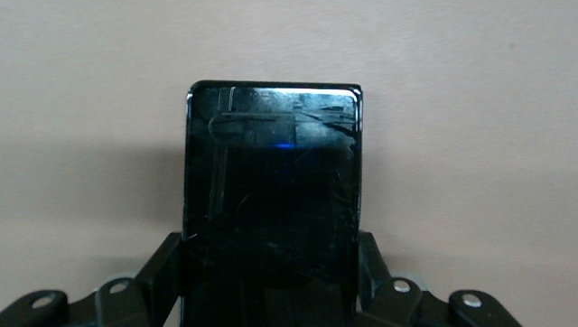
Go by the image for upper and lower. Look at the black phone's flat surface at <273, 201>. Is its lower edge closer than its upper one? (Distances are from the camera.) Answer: No.
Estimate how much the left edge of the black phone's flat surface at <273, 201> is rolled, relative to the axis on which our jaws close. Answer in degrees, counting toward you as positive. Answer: 1
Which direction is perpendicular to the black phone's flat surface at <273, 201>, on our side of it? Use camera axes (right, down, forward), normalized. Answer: [0.01, 0.12, -0.99]
